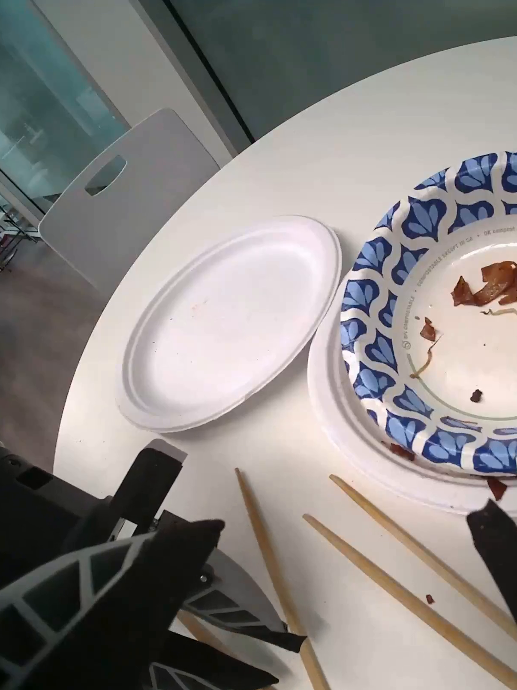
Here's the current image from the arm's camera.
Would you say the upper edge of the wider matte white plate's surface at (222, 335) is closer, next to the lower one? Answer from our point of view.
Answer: no
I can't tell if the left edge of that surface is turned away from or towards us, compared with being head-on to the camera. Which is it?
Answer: away
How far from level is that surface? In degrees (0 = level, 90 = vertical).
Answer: 1 deg
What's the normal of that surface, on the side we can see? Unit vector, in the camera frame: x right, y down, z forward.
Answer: [-0.53, -0.59, -0.60]
